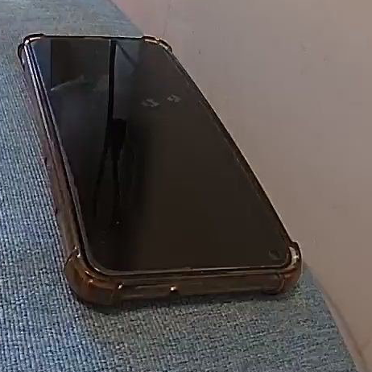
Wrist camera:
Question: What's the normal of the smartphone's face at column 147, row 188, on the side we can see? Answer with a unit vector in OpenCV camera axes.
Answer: x=0.26, y=-0.74, z=-0.62

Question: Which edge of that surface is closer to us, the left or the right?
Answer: left

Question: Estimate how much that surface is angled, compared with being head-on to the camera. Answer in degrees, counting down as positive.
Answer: -49

